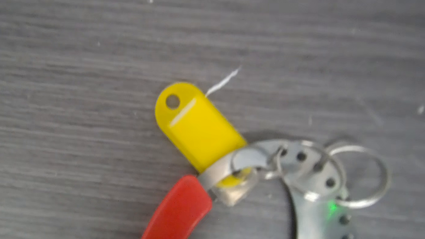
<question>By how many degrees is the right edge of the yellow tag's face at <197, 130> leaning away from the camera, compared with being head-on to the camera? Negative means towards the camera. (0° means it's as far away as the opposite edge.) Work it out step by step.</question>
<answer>Normal (right, down, forward): [0.23, -0.11, -0.97]
Result: 10</answer>
